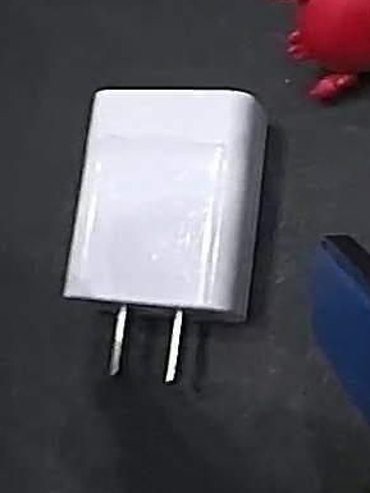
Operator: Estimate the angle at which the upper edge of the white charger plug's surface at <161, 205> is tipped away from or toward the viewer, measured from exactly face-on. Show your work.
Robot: Normal (right, down, forward): x=-0.28, y=-0.19, z=-0.94
Result: 14° away from the viewer
